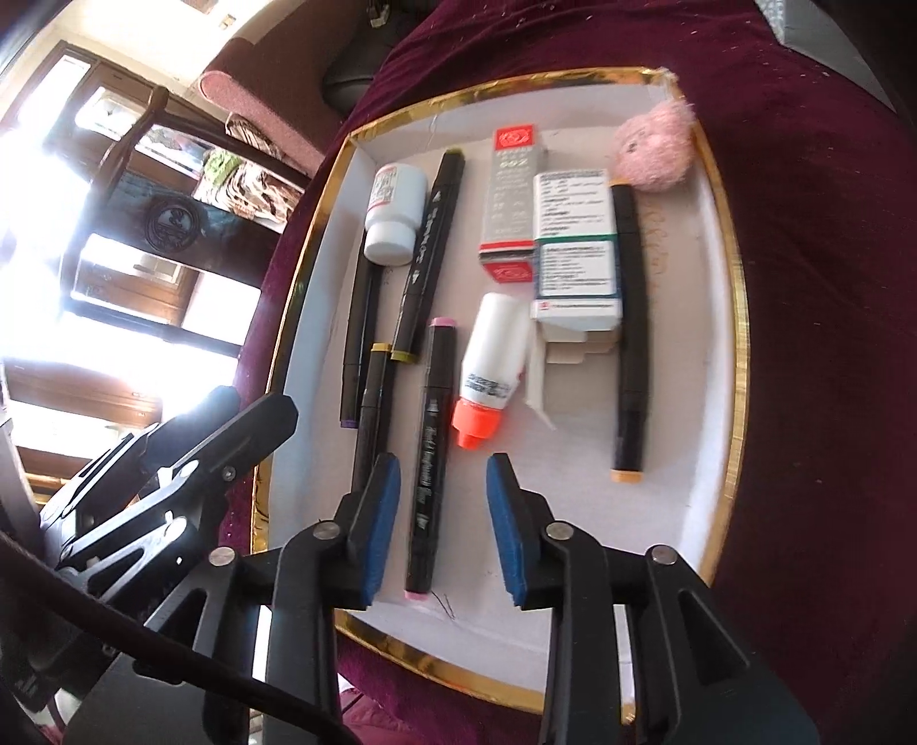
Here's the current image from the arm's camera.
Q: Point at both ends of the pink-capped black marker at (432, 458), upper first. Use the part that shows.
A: (447, 319) and (418, 595)
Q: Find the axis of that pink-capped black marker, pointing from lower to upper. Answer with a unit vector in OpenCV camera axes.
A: x=0.09, y=-0.98, z=0.17
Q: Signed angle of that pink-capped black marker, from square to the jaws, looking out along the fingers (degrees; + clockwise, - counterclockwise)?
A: 6
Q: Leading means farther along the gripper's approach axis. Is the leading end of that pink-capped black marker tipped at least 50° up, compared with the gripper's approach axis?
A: Yep.
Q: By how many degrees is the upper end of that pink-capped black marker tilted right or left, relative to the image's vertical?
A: 6° right.
